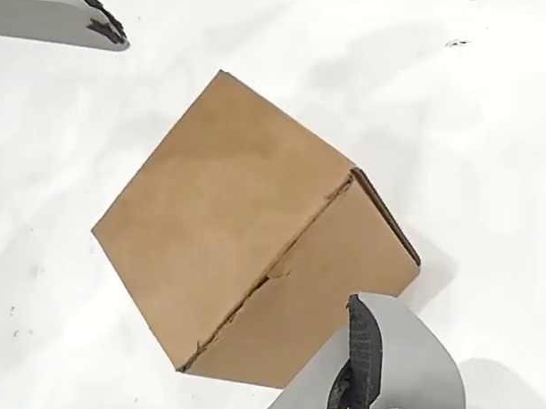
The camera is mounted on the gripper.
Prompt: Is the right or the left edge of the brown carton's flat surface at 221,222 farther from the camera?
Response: The left edge.

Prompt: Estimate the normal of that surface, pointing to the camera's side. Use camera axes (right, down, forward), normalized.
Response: (-0.56, -0.41, -0.72)

